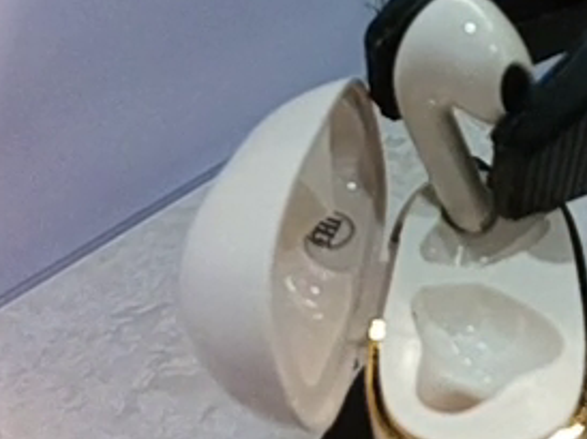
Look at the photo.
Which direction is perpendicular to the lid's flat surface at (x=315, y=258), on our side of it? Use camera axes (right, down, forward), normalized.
(0.82, -0.01, -0.57)
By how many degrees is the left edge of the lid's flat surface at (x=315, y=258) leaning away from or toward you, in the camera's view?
57° toward
